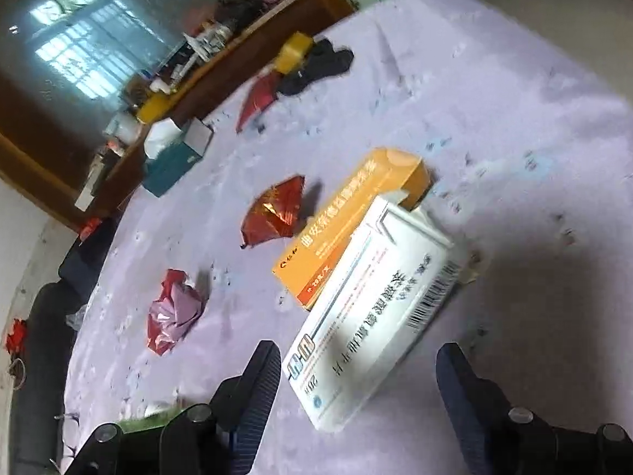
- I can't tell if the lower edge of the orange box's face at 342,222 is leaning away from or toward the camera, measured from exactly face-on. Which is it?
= Toward.
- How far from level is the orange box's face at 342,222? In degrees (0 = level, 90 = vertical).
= 2°.
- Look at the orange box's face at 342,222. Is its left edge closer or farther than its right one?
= Farther.
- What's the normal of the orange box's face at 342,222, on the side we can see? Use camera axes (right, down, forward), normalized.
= x=-0.61, y=-0.48, z=-0.63
